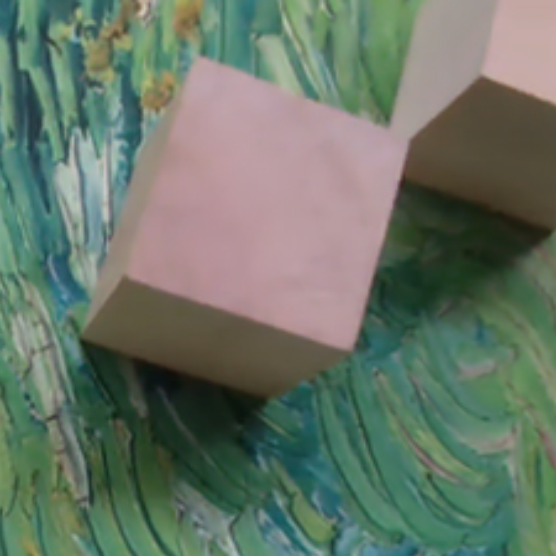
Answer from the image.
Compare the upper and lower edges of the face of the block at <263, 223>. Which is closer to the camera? the lower edge
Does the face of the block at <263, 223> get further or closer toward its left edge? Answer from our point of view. closer
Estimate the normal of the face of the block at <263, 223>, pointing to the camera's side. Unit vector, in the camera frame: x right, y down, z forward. x=0.34, y=-0.28, z=-0.90
